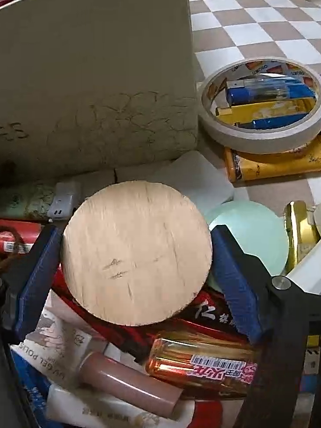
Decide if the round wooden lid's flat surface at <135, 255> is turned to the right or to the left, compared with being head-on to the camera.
left

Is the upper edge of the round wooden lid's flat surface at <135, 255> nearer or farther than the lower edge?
farther

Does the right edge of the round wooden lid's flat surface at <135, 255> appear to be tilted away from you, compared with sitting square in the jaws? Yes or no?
no

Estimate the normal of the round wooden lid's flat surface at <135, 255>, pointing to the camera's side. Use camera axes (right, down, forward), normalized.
[-0.07, -0.38, -0.92]

